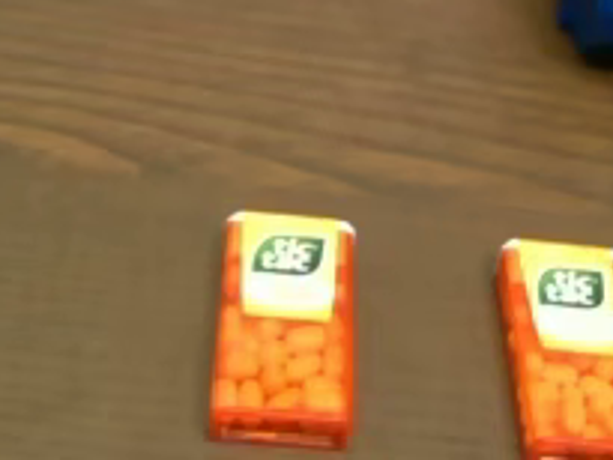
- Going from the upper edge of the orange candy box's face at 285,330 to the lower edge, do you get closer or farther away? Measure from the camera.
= Closer.
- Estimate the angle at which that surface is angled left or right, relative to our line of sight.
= 2° right.
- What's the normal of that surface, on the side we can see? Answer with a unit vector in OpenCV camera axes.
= x=0.04, y=-0.60, z=-0.80
